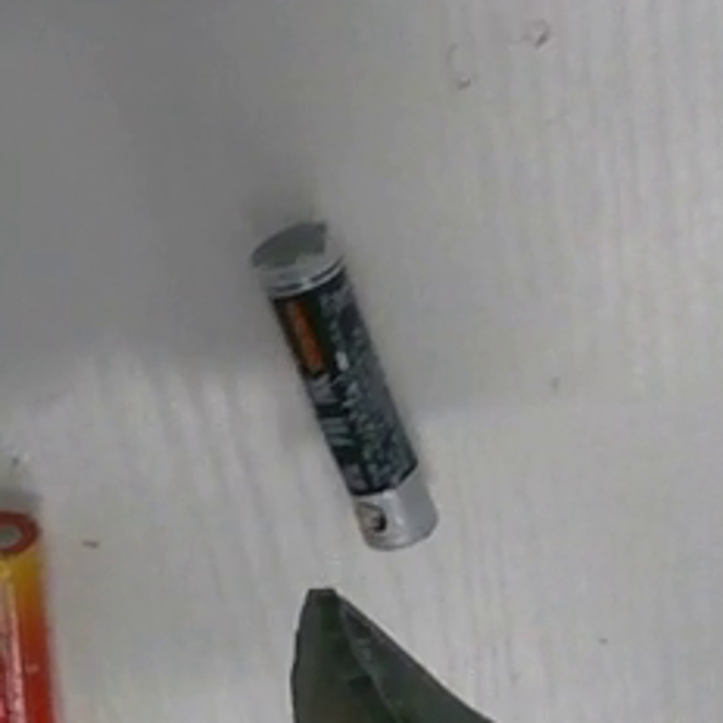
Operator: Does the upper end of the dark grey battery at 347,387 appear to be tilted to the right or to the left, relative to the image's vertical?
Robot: left
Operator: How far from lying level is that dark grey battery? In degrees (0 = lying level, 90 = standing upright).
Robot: 0 deg
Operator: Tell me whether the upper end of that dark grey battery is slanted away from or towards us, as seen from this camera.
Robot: towards
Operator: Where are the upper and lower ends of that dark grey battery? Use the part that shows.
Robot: 285,229 and 410,545
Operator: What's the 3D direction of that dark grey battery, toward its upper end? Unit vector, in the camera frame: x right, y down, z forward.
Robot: [-0.33, -0.84, -0.43]
